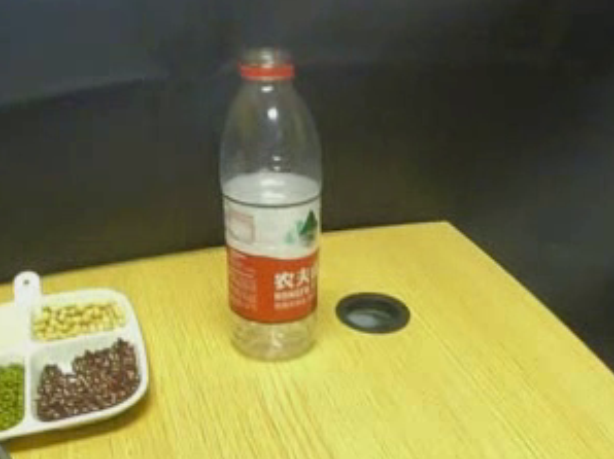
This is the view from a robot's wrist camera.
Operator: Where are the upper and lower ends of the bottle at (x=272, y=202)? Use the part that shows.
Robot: (x=267, y=48) and (x=271, y=358)
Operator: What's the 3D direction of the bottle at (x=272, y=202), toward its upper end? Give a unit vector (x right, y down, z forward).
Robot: x=0.03, y=-0.98, z=-0.22
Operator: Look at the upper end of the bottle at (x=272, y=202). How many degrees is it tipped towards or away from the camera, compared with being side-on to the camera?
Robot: 11° towards the camera.
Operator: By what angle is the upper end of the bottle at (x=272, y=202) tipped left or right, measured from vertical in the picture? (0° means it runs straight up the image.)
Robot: 1° left.
